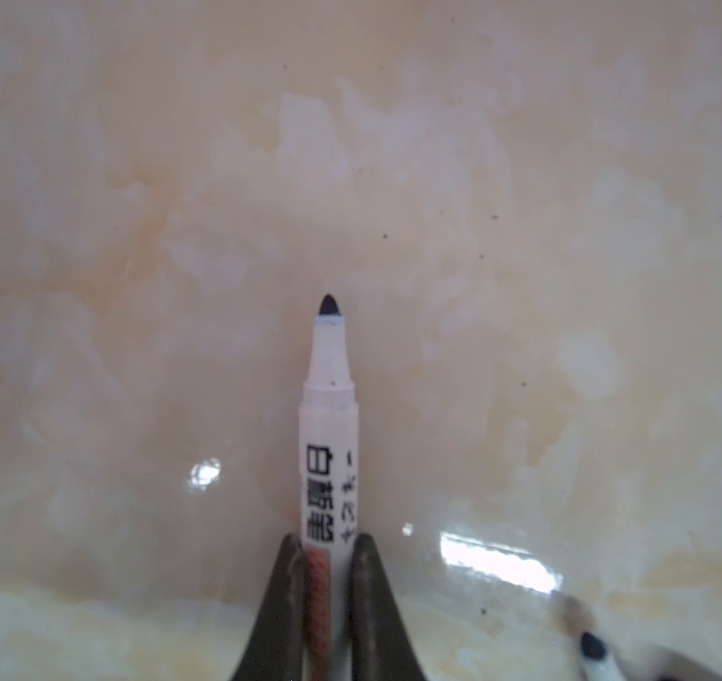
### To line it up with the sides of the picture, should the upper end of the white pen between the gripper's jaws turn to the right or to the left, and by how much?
Turn it 1 deg left

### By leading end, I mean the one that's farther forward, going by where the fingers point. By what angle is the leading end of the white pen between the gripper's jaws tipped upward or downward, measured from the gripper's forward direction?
64 deg up

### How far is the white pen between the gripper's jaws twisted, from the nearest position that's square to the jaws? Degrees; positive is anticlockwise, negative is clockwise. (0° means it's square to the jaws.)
-1

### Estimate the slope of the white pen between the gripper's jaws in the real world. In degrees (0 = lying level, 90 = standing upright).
6 deg

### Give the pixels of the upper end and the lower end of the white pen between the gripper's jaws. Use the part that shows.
(329,294) and (325,680)

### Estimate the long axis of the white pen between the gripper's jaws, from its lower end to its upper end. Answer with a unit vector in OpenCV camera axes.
x=0.01, y=-1.00, z=-0.01

